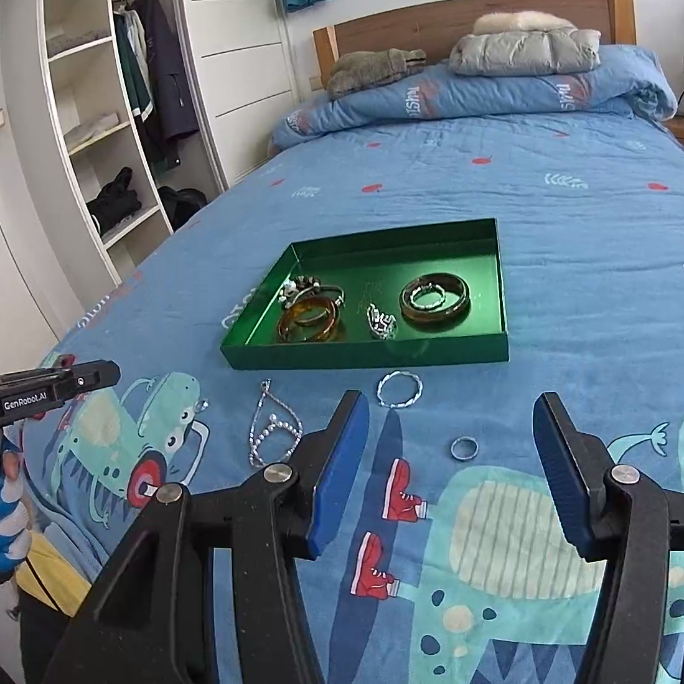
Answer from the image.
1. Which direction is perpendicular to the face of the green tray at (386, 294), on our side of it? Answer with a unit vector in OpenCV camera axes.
(-0.31, -0.71, -0.64)
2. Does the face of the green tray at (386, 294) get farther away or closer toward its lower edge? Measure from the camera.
closer
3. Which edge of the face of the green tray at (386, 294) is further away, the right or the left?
left
